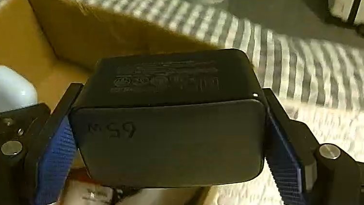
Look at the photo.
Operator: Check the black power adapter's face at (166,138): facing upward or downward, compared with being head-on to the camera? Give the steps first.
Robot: Normal (right, down, forward): x=-0.03, y=0.55, z=-0.84
Result: down
